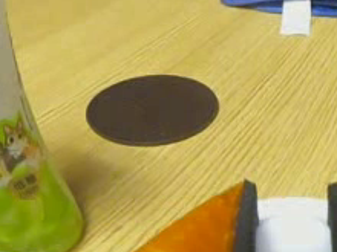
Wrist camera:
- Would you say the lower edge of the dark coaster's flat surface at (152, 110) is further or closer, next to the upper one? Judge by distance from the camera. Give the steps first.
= Normal (right, down, forward): [-0.12, -0.79, -0.59]
Result: closer
